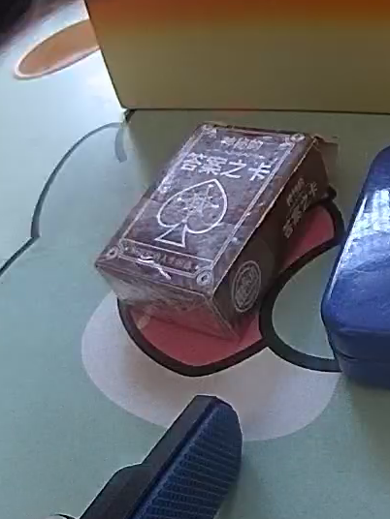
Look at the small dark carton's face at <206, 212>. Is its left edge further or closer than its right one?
Further.
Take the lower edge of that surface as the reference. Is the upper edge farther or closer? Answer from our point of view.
Farther.
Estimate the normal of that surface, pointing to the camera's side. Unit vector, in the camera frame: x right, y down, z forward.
x=-0.35, y=-0.64, z=-0.69
